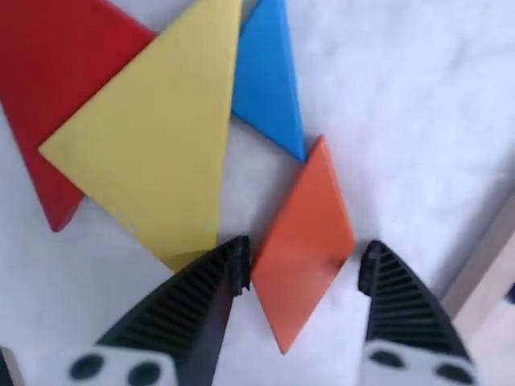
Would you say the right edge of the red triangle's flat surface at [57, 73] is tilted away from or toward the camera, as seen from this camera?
toward
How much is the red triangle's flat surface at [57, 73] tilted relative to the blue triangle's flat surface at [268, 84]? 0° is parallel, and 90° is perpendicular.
3 degrees
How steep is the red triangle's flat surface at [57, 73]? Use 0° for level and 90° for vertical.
2 degrees
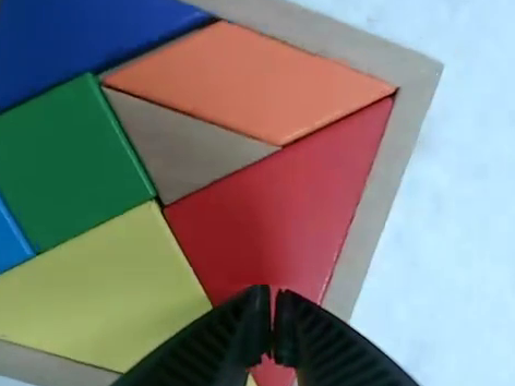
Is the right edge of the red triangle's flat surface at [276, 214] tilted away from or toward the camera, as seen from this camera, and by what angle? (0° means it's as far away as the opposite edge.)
4 degrees away
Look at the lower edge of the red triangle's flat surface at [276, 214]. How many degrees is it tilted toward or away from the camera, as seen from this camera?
9 degrees away
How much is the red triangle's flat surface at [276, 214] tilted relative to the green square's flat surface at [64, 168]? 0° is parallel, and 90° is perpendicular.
1 degree
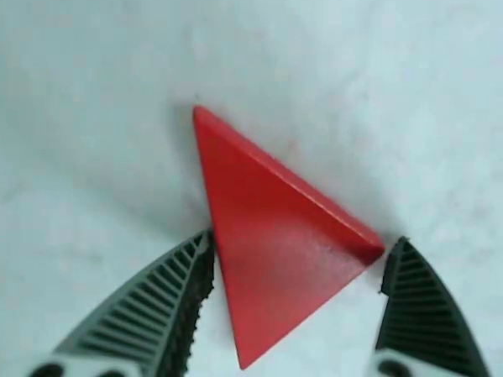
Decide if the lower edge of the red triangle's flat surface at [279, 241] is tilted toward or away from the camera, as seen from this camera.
away
